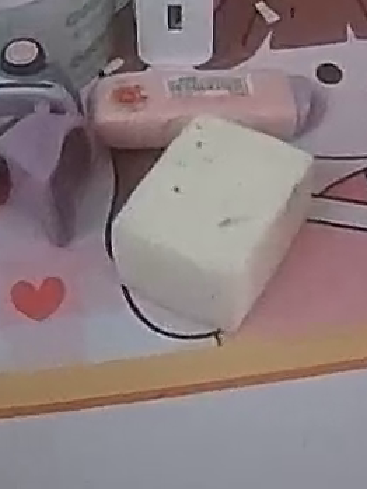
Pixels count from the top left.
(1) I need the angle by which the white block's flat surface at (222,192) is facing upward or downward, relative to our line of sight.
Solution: Upward by 39 degrees.
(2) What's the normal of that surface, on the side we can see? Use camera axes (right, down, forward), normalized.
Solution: (-0.03, -0.60, -0.80)
